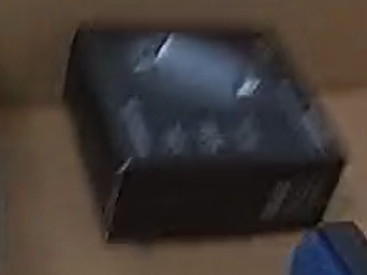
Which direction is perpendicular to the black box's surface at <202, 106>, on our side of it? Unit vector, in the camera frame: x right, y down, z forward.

[0.21, -0.76, -0.62]

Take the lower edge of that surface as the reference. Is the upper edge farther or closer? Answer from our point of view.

Farther.

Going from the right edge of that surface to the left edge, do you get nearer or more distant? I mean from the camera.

Nearer.

